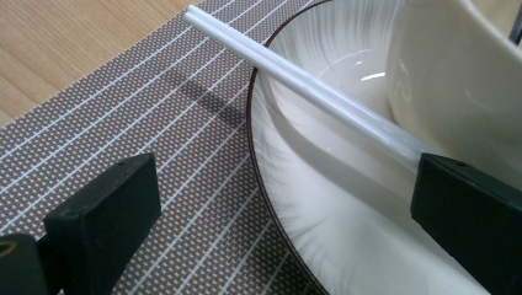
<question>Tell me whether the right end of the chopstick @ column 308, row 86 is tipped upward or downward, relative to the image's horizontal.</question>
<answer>downward</answer>
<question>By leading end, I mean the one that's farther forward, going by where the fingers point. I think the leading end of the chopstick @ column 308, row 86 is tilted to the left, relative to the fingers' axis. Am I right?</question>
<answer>yes</answer>
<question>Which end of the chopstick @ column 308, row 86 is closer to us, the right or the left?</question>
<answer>the right end</answer>
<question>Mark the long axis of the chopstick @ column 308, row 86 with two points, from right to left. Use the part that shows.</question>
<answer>column 433, row 164 and column 186, row 11</answer>
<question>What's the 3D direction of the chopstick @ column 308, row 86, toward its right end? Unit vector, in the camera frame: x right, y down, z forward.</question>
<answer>(0.82, 0.56, -0.15)</answer>
